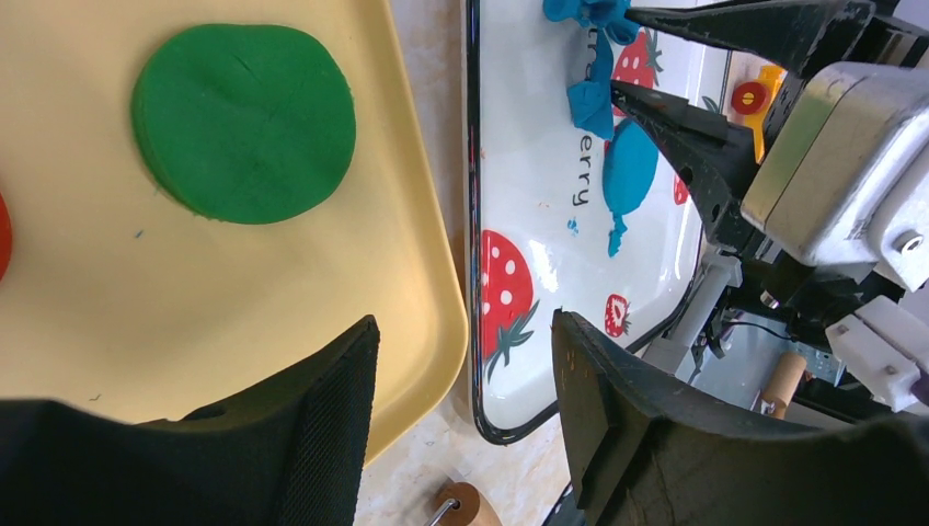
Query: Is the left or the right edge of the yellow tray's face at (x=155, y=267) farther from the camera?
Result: the right edge
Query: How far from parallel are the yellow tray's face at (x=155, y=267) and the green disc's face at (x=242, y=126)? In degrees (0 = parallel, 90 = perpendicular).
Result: 2 degrees
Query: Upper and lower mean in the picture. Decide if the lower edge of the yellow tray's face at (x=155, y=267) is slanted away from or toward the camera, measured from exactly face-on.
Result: away from the camera
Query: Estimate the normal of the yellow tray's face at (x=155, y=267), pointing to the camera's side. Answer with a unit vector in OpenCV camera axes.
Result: (0.67, 0.27, -0.69)
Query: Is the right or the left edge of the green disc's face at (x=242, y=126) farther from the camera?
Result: the right edge
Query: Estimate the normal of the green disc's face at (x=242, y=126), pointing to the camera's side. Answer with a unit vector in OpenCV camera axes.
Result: (0.70, 0.25, -0.67)
